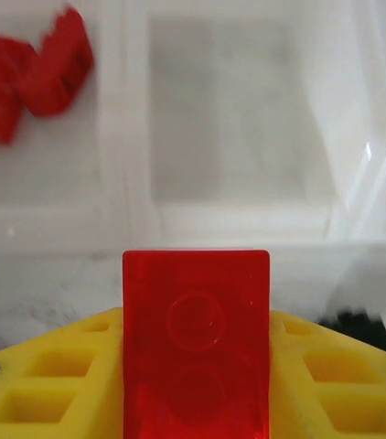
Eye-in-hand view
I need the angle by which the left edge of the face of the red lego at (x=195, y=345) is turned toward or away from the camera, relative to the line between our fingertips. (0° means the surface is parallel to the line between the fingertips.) 2° toward.
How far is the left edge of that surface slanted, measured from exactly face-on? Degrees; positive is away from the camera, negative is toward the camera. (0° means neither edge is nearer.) -1
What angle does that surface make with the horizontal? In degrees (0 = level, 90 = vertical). 11°.
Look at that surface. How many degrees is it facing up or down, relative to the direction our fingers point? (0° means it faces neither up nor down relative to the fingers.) 30° up.
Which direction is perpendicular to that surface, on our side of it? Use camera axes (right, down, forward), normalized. (0.01, -0.01, -1.00)
